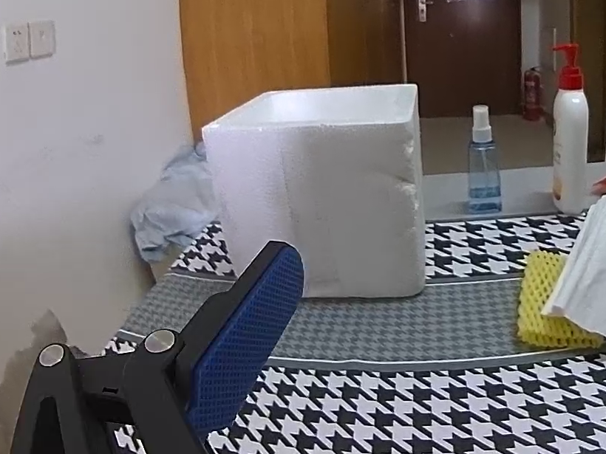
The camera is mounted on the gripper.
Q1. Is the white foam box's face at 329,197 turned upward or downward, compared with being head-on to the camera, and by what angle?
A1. down by 24 degrees

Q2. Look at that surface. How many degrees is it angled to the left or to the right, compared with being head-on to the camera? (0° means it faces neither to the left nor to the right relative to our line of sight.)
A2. left by 12 degrees

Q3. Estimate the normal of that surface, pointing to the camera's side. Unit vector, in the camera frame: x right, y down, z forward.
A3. (-0.24, 0.46, -0.86)

